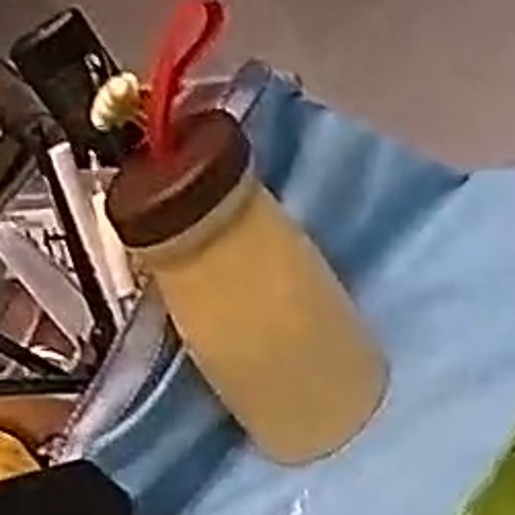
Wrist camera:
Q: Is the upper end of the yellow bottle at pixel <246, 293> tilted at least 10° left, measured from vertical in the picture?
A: Yes
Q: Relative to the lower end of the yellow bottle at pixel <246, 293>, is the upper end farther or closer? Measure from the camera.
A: Closer
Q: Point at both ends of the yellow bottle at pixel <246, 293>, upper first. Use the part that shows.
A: <155, 140> and <344, 442>
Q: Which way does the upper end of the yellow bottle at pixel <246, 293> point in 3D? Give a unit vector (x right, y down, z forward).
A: (-0.50, -0.75, -0.44)
